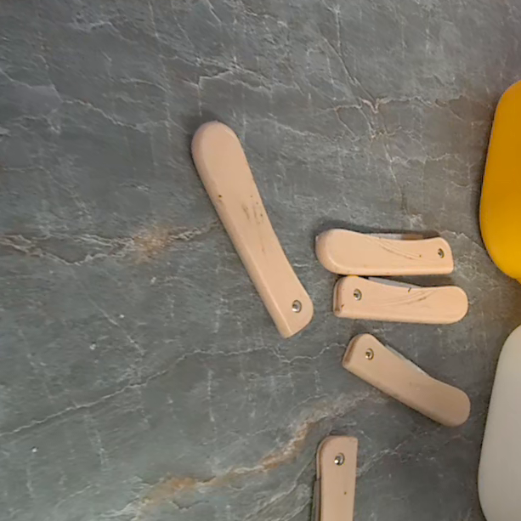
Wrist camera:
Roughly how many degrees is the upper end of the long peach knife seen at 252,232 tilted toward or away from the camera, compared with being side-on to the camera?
toward by 7°
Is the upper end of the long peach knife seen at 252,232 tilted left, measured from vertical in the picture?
yes
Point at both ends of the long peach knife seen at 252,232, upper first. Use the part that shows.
201,125 and 299,331
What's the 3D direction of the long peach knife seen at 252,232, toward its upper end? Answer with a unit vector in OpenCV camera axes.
(-0.43, -0.89, -0.16)
